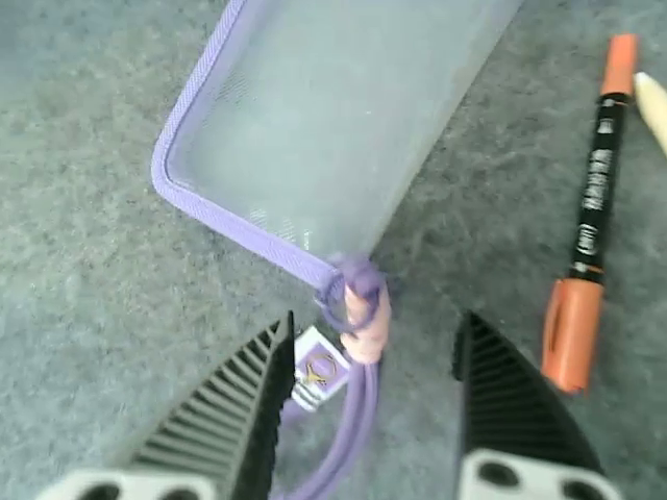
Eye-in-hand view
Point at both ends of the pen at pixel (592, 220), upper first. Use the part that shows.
(624, 35) and (561, 390)
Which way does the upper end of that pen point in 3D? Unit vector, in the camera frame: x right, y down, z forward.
[0.24, -0.96, 0.12]
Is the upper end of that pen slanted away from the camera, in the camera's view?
yes
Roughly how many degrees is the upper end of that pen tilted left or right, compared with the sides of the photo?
10° right
